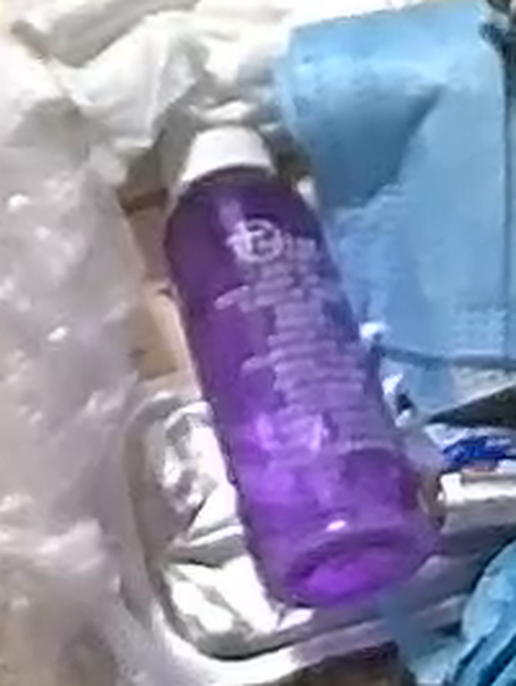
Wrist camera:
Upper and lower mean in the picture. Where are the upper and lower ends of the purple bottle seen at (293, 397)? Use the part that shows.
(210, 175) and (378, 617)
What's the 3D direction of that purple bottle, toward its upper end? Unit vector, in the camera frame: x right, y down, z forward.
x=-0.32, y=-0.87, z=0.37
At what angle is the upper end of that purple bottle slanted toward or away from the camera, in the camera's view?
Away by 20°
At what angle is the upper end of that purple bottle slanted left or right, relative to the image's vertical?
Left by 21°
